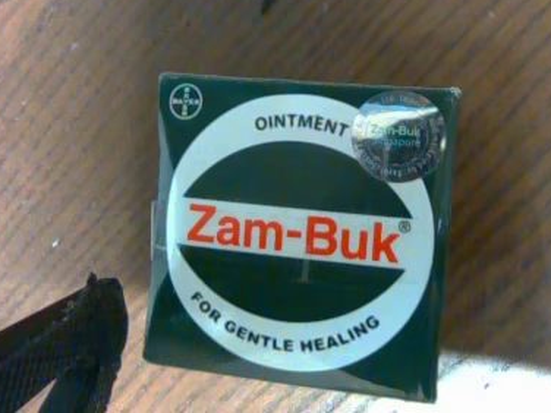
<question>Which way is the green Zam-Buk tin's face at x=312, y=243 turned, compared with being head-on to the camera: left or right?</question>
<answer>left</answer>
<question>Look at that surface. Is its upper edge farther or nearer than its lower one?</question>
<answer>nearer</answer>
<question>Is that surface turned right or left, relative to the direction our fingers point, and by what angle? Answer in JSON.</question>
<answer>{"direction": "left", "degrees": 10}</answer>
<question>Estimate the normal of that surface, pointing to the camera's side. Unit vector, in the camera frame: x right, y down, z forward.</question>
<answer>x=-0.32, y=0.11, z=-0.94</answer>
